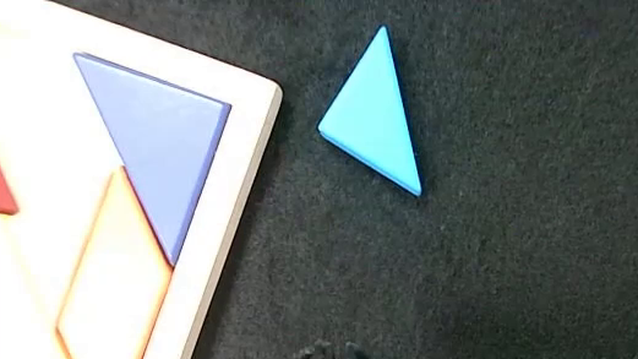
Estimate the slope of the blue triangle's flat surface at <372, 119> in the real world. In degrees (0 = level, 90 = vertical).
2°
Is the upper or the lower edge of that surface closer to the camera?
lower
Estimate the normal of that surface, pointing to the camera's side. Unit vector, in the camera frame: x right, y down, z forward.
x=-0.13, y=-0.16, z=-0.98
